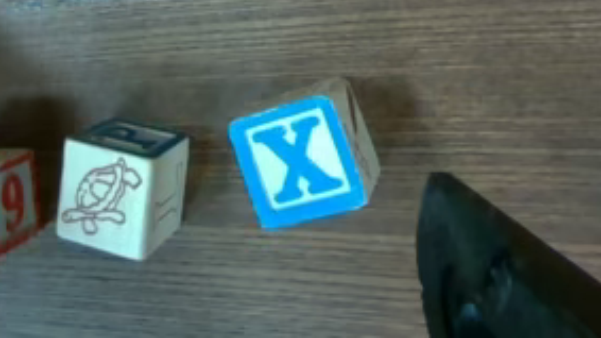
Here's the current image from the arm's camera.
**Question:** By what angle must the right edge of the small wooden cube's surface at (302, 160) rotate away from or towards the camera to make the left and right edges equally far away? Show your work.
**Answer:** Normal (right, down, forward): x=-0.24, y=0.26, z=-0.93
Result: Turn it away from the camera by 14 deg.

